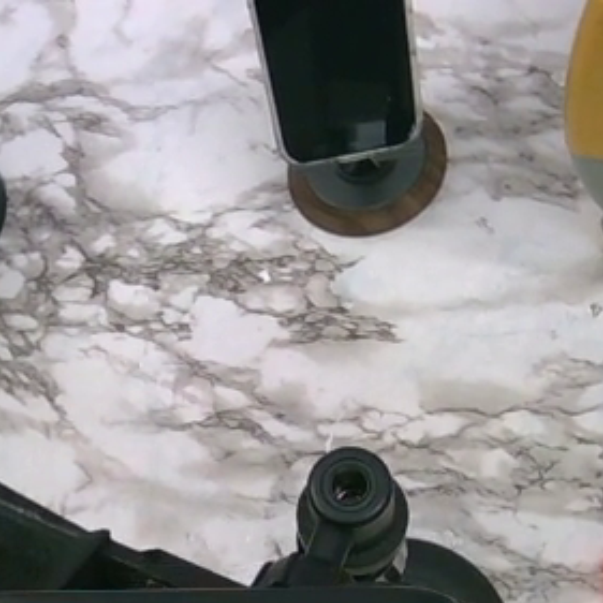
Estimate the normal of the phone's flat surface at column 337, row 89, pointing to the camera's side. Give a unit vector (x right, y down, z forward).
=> (-0.08, 0.47, -0.88)
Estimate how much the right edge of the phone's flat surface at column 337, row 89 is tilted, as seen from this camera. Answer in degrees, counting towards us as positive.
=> 3
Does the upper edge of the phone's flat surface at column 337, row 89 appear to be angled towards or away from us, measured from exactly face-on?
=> Towards
